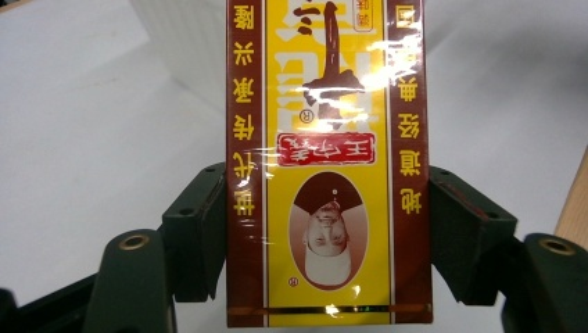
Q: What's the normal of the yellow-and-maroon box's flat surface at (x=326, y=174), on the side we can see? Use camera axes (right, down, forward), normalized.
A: (0.02, 0.00, -1.00)
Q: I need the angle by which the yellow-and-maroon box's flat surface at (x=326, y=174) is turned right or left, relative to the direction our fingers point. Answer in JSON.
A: {"direction": "right", "degrees": 1}
